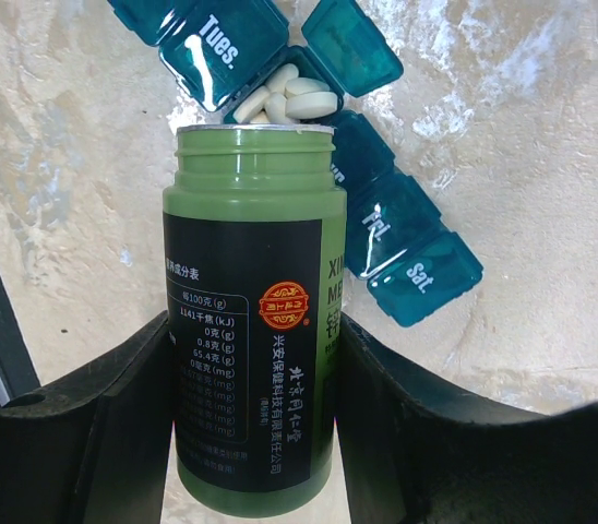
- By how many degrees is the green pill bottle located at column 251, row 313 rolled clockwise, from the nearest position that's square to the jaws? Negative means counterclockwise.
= -2
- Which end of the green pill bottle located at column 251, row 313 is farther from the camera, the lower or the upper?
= The lower end.
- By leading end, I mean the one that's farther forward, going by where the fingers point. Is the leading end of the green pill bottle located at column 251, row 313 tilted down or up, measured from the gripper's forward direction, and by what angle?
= Up by 51°.
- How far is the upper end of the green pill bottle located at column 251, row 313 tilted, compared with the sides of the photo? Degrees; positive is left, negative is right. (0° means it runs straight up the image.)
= 2
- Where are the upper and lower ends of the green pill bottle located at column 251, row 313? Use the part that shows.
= column 246, row 125 and column 258, row 516
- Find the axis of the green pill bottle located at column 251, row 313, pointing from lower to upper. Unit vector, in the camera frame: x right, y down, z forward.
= [-0.01, -0.98, -0.19]
